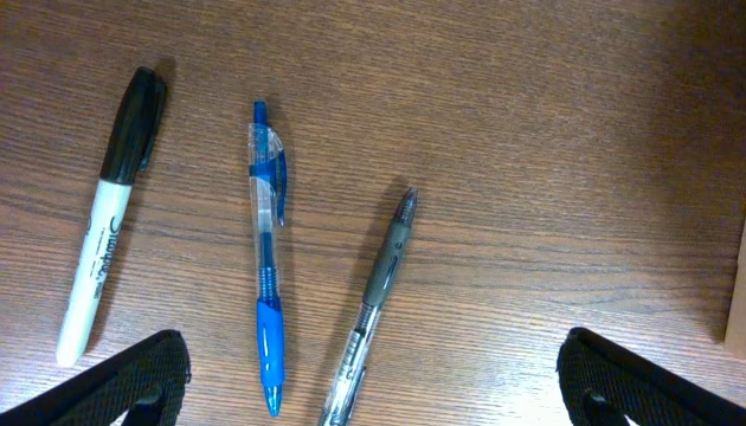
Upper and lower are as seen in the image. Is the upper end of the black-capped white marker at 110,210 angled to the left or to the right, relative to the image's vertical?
To the right.
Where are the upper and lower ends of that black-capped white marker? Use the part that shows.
154,70 and 62,366
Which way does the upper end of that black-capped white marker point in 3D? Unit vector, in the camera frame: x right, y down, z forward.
(0.33, -0.94, -0.05)
